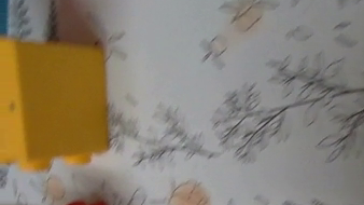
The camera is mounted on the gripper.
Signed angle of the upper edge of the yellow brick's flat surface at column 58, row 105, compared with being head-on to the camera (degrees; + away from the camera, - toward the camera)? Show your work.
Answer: Normal (right, down, forward): [0.74, 0.08, -0.67]
Result: -6
